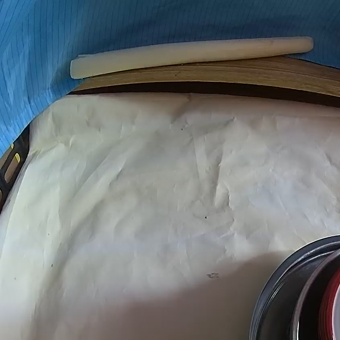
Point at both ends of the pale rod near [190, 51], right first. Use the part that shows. [312, 52] and [70, 76]
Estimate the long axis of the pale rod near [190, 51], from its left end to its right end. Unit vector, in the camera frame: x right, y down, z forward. (0.99, -0.16, 0.03)
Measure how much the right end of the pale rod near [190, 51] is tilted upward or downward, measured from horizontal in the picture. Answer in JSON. {"direction": "up", "degrees": 6}
